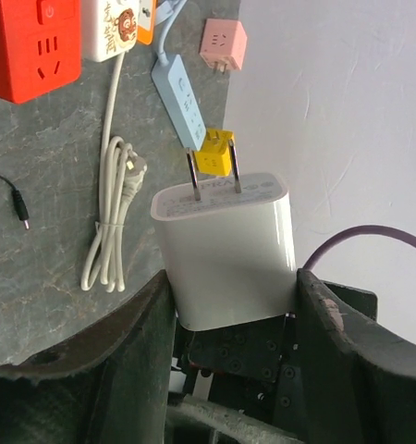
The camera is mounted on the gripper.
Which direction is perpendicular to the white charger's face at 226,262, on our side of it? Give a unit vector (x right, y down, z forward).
(0.09, 0.43, -0.90)
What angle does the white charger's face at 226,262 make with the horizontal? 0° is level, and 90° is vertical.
64°
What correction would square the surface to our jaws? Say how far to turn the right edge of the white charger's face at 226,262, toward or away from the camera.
Turn it toward the camera by 9°
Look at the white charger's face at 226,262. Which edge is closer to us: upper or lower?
The upper edge
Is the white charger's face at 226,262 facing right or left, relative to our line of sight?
Right
